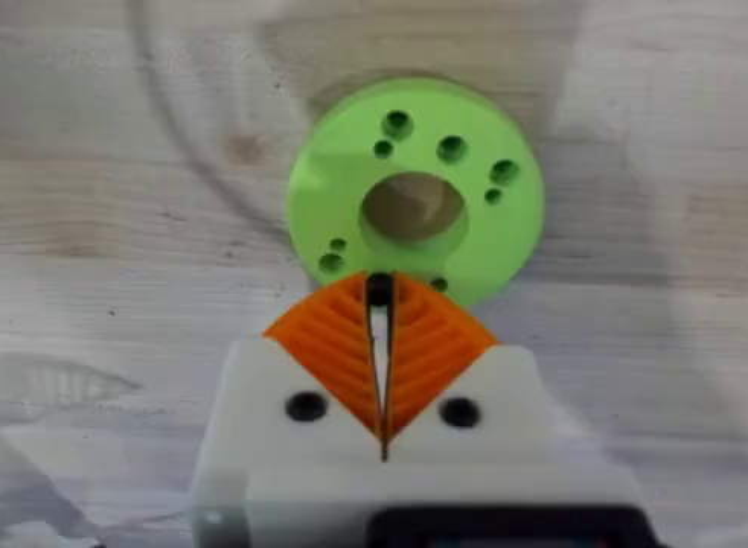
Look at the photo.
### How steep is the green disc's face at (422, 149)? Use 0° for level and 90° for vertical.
0 deg

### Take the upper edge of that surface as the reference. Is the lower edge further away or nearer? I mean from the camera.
Further away

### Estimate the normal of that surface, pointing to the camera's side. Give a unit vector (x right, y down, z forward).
[-0.06, 0.56, -0.83]

